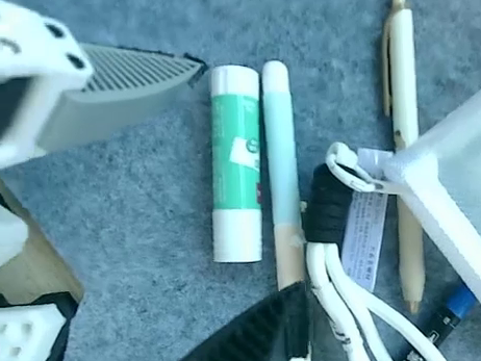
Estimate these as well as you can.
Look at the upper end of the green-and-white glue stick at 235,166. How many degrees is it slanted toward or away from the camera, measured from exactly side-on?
7 deg away from the camera.
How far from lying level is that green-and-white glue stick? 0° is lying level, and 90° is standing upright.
1 deg.
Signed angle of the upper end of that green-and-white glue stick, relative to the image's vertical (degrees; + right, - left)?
-2
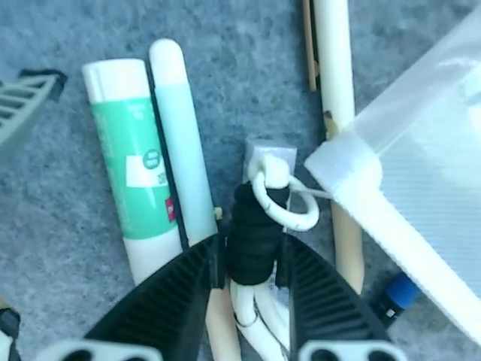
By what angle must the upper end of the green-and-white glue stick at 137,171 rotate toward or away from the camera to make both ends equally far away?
Turn it 11 deg away from the camera.
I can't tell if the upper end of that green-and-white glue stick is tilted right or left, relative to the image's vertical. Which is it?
Left.
